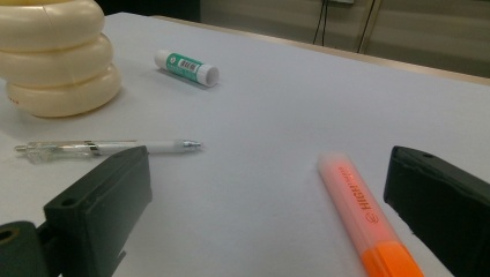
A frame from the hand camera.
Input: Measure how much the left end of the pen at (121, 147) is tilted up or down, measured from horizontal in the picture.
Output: down by 2 degrees
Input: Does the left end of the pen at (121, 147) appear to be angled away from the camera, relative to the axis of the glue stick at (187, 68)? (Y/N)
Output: N
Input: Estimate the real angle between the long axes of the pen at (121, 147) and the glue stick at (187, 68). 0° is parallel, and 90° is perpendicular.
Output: 40 degrees
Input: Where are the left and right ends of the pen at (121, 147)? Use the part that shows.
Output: (15, 151) and (200, 144)
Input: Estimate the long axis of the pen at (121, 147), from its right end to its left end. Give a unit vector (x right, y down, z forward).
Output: x=-1.00, y=0.04, z=-0.09
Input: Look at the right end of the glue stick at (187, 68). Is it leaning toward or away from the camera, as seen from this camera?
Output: toward
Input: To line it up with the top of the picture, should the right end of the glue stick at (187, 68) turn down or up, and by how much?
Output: turn it up by 20 degrees
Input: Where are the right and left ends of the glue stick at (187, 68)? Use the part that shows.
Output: (217, 79) and (155, 56)
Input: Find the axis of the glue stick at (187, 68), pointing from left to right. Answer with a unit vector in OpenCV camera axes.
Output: x=0.82, y=0.38, z=-0.43
